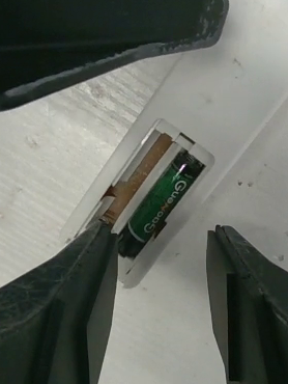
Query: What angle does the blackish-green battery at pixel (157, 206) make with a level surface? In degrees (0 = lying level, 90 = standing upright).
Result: 4 degrees
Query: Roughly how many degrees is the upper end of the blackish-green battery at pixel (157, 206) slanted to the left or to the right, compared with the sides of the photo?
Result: 37 degrees right
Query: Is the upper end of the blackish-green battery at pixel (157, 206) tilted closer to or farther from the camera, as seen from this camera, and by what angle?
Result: 19 degrees closer
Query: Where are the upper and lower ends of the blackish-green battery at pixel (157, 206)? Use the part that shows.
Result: (193, 157) and (121, 255)
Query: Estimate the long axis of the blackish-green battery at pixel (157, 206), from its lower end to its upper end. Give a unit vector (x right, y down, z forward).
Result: x=0.56, y=-0.77, z=-0.31
